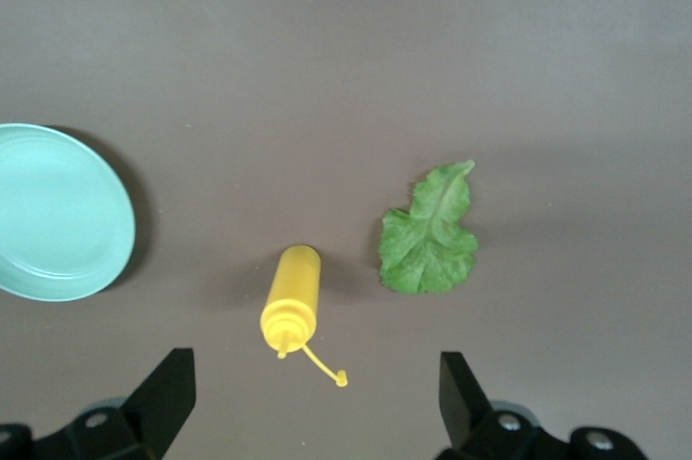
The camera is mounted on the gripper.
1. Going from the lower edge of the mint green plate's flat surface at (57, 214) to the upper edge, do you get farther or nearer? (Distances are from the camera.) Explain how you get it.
Normal (right, down, forward): x=0.02, y=0.35, z=-0.94
Result: nearer
